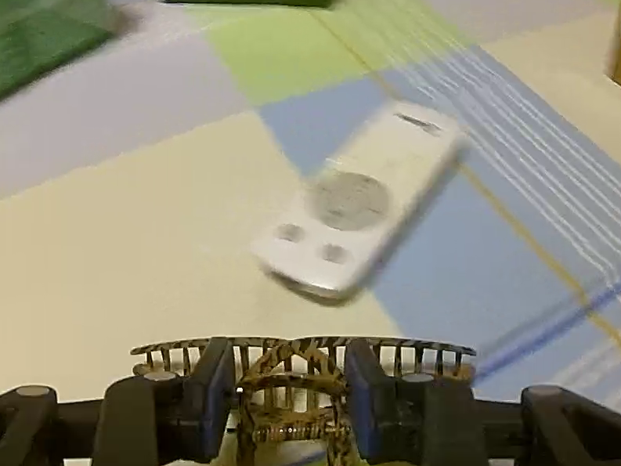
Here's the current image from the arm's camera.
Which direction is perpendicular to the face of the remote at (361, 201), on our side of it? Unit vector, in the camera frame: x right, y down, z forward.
[0.01, -0.68, -0.74]

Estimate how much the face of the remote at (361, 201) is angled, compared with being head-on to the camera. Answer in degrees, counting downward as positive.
-46

